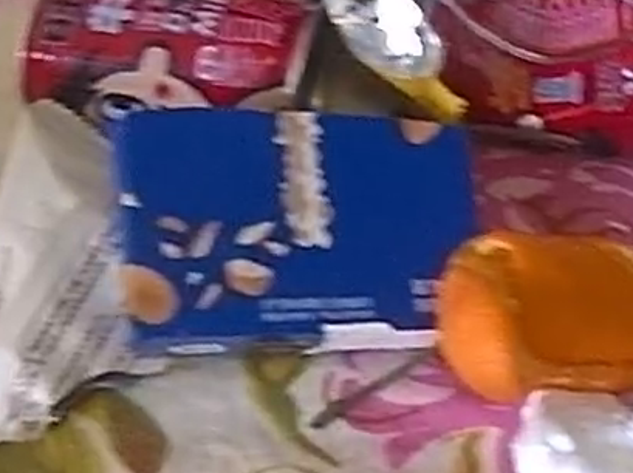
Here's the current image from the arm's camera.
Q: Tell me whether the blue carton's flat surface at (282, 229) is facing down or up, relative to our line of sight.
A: up
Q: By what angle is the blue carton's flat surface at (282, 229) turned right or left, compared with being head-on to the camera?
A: 12 deg right
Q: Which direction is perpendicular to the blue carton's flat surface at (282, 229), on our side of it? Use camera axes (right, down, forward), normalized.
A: [0.23, -0.34, -0.91]
